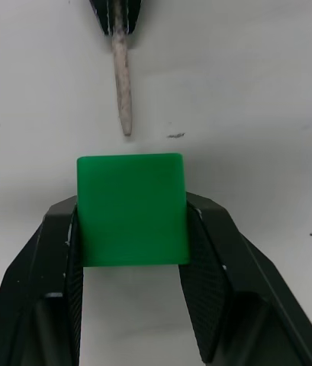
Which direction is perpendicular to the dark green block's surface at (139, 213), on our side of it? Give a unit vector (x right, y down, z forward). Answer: (0.14, -0.15, -0.98)
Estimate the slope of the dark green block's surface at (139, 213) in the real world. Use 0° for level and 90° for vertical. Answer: 3 degrees.
